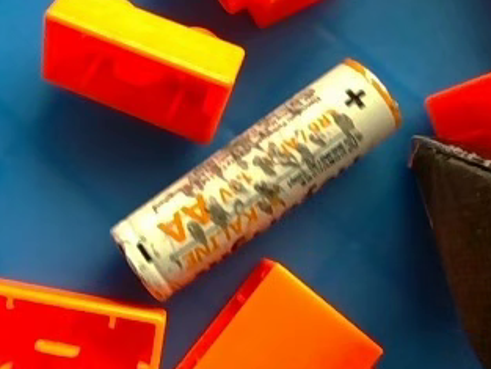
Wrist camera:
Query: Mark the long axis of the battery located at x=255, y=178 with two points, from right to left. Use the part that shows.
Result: x=379, y=80 and x=134, y=272
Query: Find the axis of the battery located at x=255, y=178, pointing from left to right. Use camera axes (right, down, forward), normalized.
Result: [0.77, -0.61, 0.15]
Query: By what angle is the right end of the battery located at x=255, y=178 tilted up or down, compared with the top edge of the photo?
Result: 38 degrees up
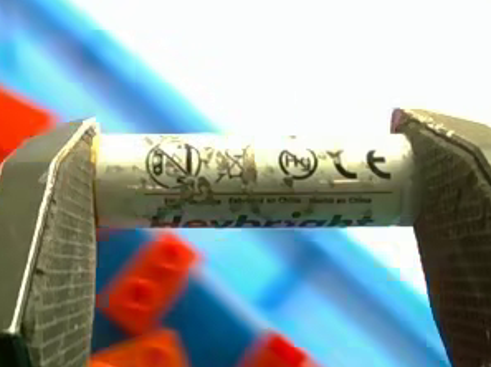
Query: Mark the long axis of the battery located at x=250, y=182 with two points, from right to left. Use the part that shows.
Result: x=413, y=183 and x=96, y=181
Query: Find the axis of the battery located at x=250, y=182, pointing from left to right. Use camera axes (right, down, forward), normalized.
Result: [1.00, 0.00, 0.01]
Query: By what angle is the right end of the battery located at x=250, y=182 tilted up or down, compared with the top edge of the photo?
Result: 0 degrees
